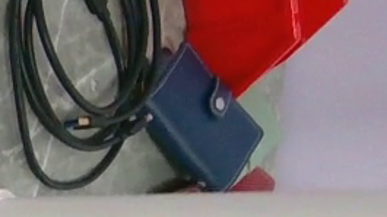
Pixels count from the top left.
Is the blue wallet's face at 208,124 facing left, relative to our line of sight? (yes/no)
no

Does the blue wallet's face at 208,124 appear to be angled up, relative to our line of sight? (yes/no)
yes

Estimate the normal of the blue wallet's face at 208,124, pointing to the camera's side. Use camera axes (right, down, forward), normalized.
x=0.76, y=-0.21, z=-0.62

